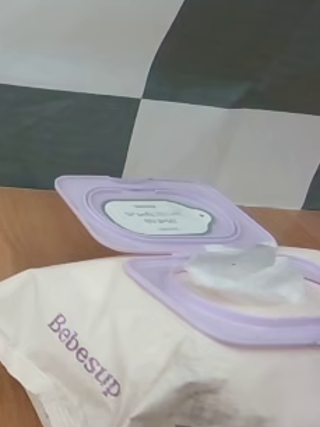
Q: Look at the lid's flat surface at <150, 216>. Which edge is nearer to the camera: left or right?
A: The left edge
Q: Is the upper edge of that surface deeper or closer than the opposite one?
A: Deeper
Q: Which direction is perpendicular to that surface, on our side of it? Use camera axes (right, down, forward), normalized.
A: x=0.39, y=-0.81, z=-0.44
